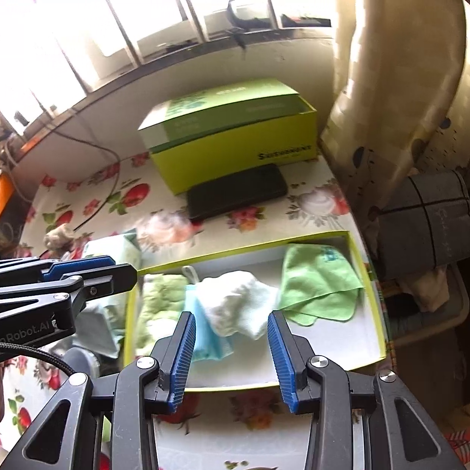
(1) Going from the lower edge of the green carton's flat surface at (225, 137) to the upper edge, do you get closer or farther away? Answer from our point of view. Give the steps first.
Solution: Normal (right, down, forward): (0.13, 0.77, -0.62)
Result: closer
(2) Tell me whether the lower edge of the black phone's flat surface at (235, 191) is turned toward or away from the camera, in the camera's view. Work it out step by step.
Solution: Normal (right, down, forward): (-0.24, -0.56, -0.79)
Result: toward the camera
